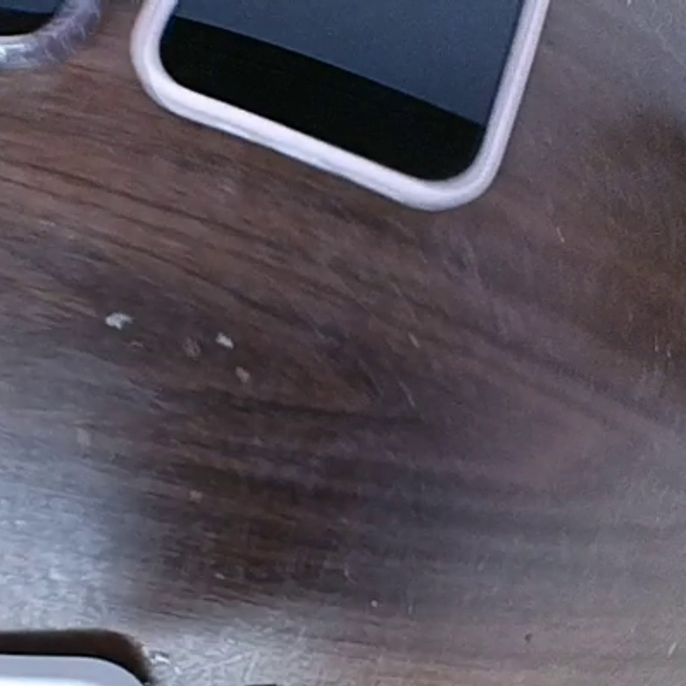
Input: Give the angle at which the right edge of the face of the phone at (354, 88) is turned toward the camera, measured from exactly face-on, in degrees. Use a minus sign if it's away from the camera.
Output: -14
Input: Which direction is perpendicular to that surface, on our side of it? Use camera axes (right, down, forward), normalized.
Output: (0.20, 0.06, -0.98)
